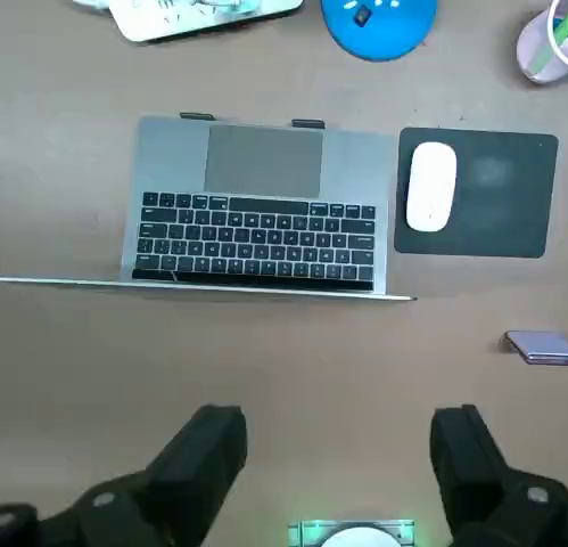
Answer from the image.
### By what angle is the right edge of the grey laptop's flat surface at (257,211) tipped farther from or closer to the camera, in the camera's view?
10 degrees closer.

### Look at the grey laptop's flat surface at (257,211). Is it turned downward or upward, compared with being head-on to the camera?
Up.

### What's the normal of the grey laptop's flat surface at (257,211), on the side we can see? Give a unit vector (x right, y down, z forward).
x=-0.11, y=-0.10, z=-0.99

